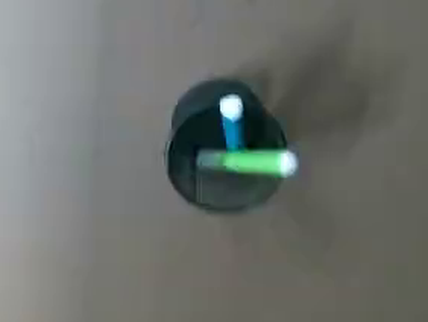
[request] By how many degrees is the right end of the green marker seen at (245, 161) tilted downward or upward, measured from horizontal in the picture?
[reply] 2° down.
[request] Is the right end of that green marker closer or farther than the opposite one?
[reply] Closer.
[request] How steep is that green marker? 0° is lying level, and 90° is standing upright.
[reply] 18°.
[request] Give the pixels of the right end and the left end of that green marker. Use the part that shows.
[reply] (297, 163) and (196, 159)
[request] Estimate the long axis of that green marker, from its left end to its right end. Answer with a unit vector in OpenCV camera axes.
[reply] (0.96, 0.04, -0.26)
